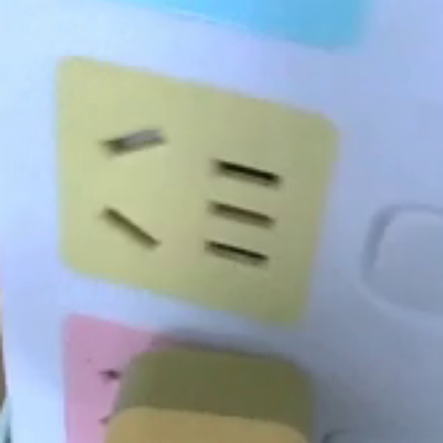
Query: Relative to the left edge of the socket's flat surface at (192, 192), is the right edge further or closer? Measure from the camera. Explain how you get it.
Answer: Normal (right, down, forward): [-0.27, 0.60, -0.76]
Result: closer
